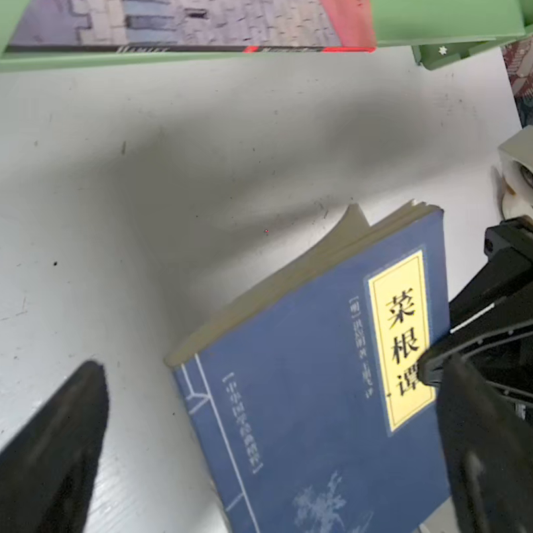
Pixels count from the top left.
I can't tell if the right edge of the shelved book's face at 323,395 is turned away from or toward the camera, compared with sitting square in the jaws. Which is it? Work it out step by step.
Normal (right, down, forward): (0.47, 0.41, -0.78)
Line between the fingertips: (1.00, -0.01, 0.00)
Result: Away from the camera.

